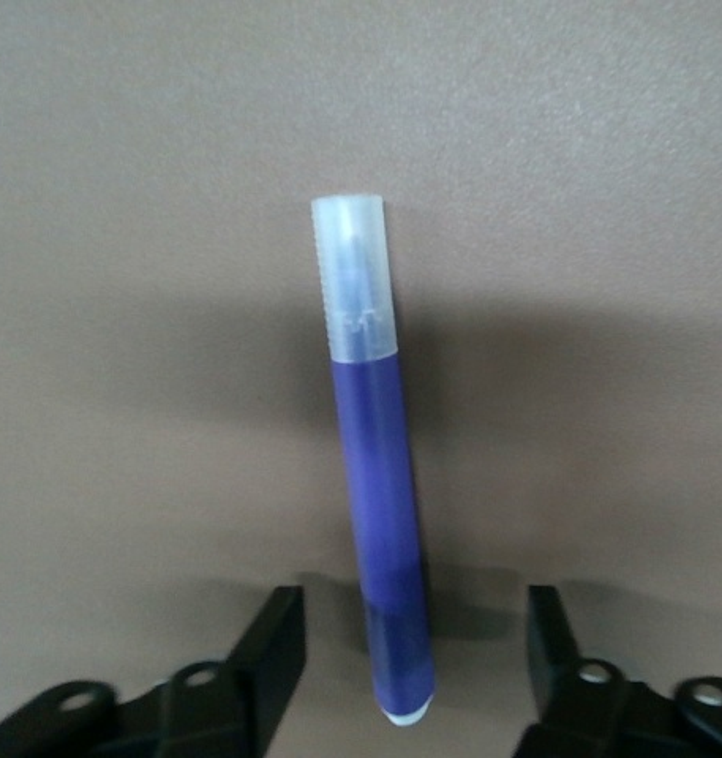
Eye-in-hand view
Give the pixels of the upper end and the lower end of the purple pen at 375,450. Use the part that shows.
344,195 and 409,724
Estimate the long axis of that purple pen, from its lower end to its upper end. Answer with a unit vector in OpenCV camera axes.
(-0.12, -0.97, -0.19)
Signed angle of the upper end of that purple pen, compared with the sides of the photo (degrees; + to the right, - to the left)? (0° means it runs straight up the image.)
-7
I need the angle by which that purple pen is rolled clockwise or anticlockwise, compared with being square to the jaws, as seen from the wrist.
anticlockwise by 4°
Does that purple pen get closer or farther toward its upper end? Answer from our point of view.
closer
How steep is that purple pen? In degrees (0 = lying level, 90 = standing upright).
1°
